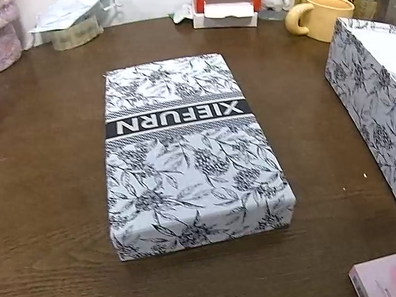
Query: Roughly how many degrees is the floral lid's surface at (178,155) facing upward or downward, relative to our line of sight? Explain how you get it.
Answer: Normal (right, down, forward): (-0.05, -0.75, -0.66)
Result: 48° upward
